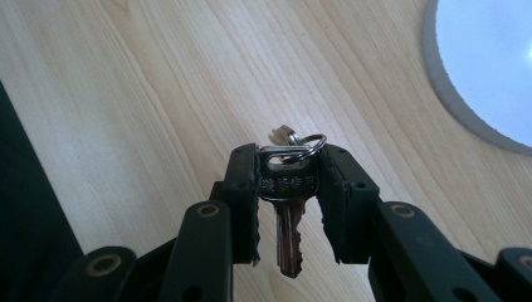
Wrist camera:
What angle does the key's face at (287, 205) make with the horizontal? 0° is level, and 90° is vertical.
7 deg.
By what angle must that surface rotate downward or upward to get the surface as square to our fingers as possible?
Turn it down by 18 deg.
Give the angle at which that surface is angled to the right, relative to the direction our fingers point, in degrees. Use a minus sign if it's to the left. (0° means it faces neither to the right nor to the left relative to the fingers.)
1
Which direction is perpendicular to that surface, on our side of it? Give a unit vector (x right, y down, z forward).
x=0.02, y=0.00, z=-1.00
